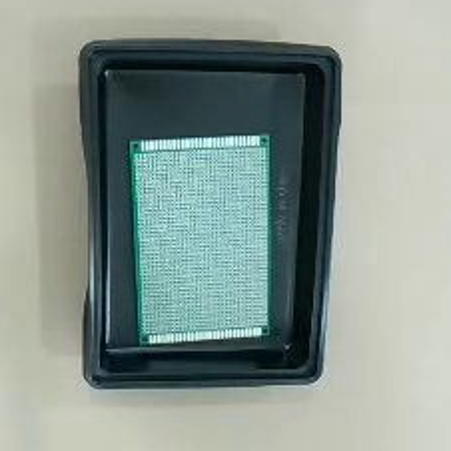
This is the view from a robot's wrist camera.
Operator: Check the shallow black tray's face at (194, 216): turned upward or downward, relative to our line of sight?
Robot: Downward.
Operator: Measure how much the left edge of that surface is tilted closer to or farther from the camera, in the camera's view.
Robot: 10° closer to the camera.
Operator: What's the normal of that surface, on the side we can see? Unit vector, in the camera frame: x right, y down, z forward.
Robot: (0.21, 0.18, -0.96)
